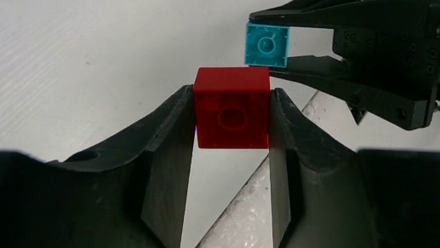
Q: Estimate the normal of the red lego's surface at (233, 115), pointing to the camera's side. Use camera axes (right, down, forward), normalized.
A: x=-0.07, y=0.59, z=-0.81
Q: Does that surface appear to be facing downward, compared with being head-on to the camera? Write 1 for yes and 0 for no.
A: 1
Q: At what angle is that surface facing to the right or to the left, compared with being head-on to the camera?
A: To the left by 3 deg.
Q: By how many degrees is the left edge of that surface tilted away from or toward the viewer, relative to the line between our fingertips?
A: Away from the viewer by 1 deg.
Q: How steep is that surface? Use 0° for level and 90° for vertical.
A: 41 deg.
